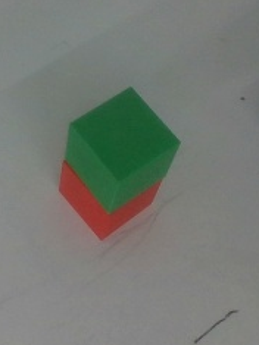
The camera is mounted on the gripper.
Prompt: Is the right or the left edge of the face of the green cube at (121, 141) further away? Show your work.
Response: Normal (right, down, forward): (0.14, -0.42, -0.90)
Result: Right

